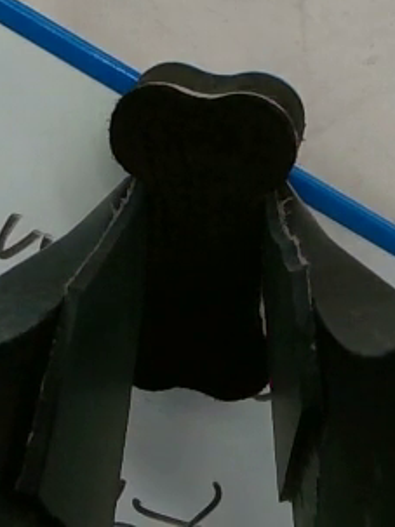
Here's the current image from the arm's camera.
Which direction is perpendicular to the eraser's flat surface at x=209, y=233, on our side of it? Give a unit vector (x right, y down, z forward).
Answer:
x=-0.16, y=0.47, z=-0.87
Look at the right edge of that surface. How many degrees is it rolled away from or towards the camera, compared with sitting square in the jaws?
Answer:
6 degrees towards the camera
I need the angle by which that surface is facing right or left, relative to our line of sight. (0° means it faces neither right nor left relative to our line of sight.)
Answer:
9 degrees left
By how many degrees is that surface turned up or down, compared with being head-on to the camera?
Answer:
26 degrees down
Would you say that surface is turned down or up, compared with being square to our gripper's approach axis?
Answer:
Up
